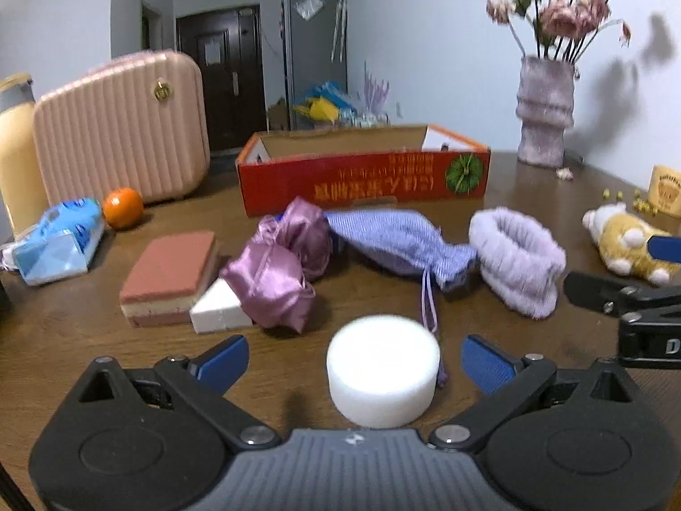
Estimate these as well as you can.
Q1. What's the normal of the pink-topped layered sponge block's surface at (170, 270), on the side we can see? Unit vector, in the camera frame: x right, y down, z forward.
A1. (-0.05, -0.85, -0.52)

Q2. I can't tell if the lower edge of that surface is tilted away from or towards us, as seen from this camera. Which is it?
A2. towards

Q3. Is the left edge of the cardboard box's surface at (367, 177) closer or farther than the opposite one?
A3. closer

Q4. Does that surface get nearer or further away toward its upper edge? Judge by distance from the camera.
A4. nearer

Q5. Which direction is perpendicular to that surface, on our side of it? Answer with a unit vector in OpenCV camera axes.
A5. (0.14, 0.53, -0.83)

